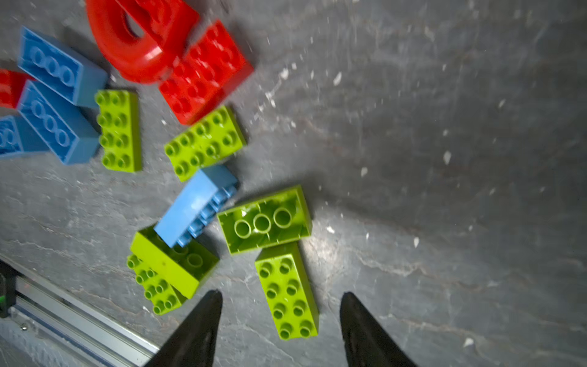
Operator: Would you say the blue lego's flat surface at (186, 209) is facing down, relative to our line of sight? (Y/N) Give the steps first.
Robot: Normal (right, down, forward): x=-0.16, y=0.19, z=-0.97
Result: Y
